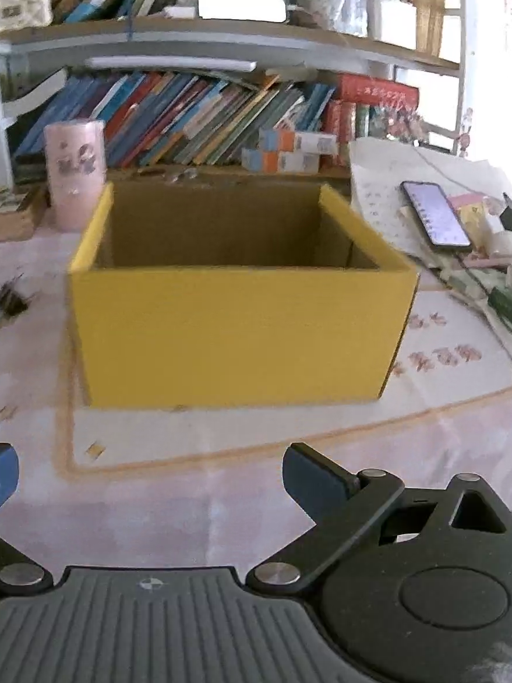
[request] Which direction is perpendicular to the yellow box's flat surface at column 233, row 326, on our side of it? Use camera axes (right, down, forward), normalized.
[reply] [0.17, 0.60, -0.78]
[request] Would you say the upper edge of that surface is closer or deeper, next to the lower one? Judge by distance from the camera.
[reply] closer
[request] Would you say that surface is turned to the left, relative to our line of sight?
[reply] no
